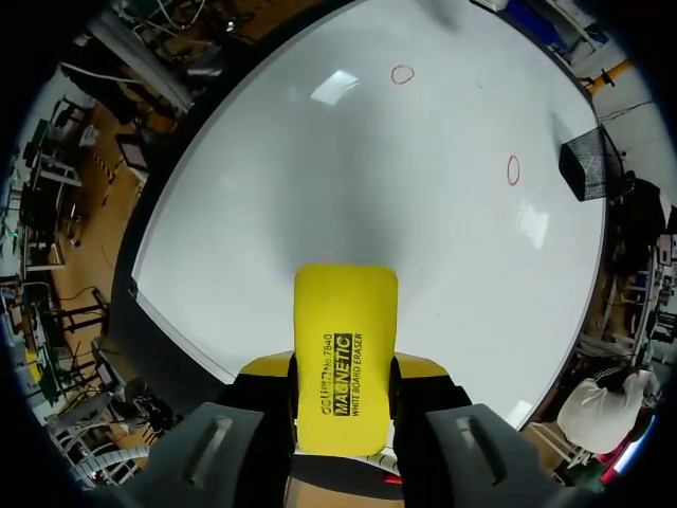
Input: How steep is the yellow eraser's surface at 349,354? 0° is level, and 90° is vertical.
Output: 9°.
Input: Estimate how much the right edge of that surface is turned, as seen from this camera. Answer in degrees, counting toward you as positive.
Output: -5
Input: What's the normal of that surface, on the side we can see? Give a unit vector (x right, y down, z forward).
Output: (0.03, -0.16, -0.99)
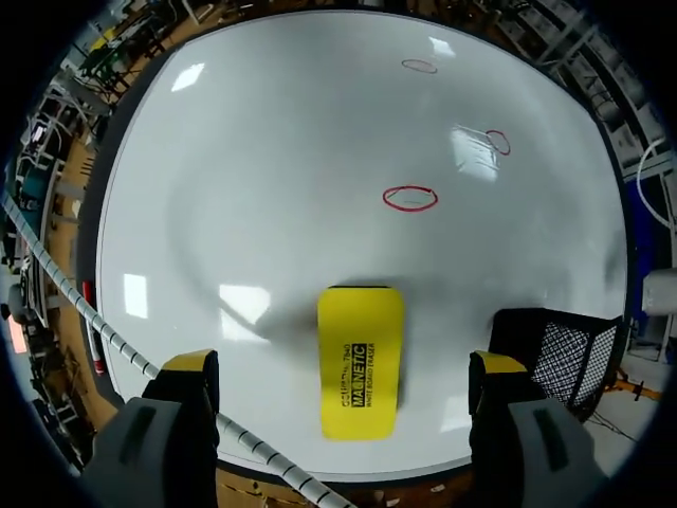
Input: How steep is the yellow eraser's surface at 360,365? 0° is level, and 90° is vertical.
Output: 3°.
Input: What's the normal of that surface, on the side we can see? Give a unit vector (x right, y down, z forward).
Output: (-0.07, -0.08, -0.99)
